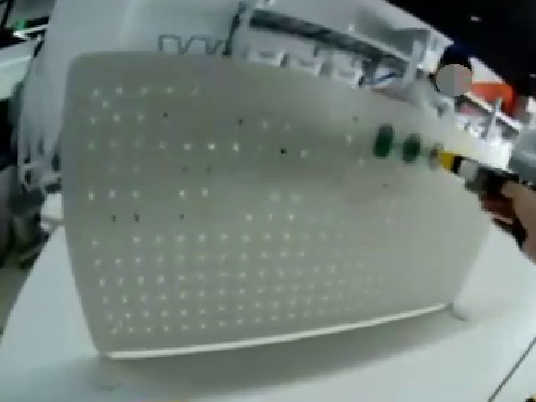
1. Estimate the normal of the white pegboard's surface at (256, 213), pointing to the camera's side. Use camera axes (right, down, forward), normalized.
x=0.27, y=0.34, z=-0.90
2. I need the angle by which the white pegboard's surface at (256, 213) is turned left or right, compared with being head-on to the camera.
15 deg right
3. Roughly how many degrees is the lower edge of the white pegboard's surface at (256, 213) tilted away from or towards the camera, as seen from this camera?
23 deg away from the camera
